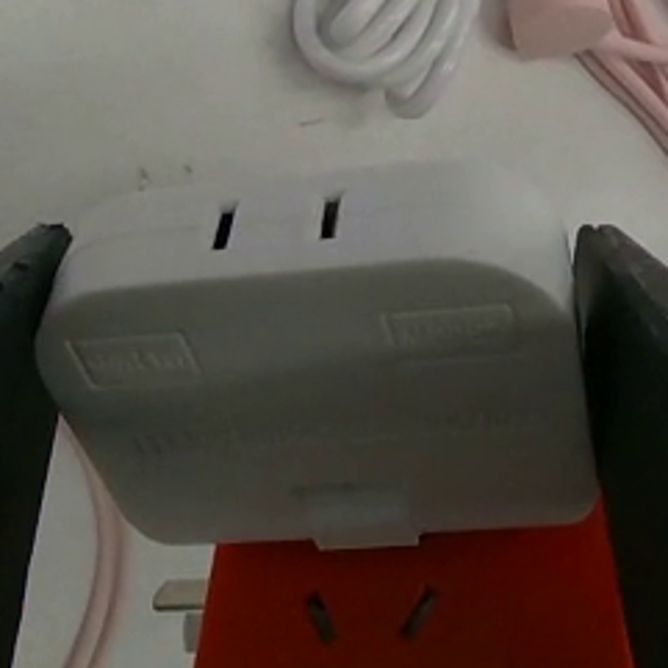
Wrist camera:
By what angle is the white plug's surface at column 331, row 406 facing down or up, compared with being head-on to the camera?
52 degrees down
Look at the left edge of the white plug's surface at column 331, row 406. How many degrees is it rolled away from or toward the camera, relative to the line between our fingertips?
1 degree away
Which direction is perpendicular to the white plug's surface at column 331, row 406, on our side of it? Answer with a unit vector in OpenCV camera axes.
[-0.05, 0.75, -0.66]
